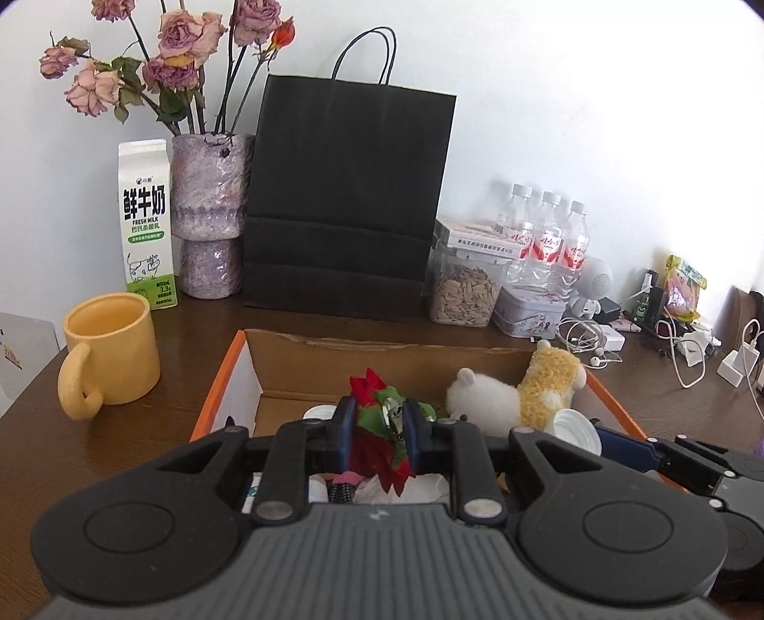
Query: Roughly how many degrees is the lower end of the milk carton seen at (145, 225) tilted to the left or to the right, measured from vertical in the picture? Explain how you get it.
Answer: Ends: lower (152, 310); upper (147, 139)
Result: 2 degrees right.
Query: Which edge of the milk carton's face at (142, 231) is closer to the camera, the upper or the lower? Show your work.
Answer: Normal (right, down, forward): (0.68, 0.38, -0.63)
Result: Upper.
